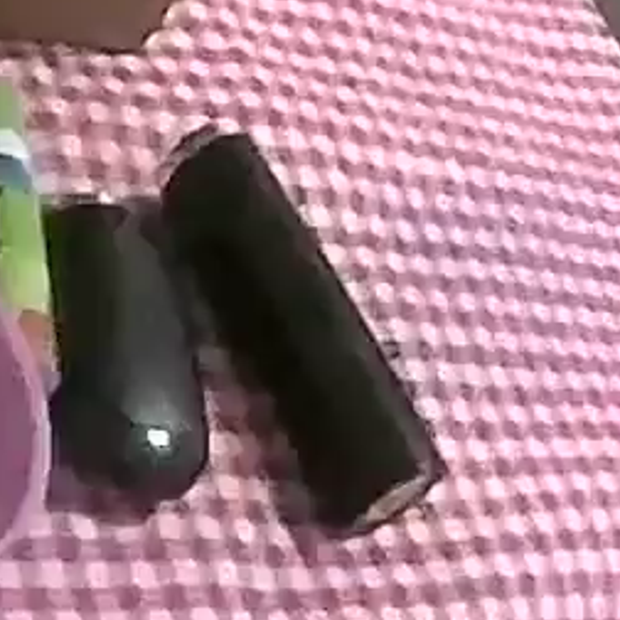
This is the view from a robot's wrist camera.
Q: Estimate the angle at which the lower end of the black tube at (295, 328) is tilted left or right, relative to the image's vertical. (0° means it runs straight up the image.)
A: right by 32 degrees
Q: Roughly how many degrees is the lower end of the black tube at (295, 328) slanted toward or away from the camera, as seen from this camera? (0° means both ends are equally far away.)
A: toward by 18 degrees
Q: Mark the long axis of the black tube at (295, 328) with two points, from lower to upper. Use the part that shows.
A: (403, 513) and (177, 148)
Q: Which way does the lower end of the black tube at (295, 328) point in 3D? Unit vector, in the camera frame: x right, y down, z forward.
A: [0.55, 0.78, -0.31]
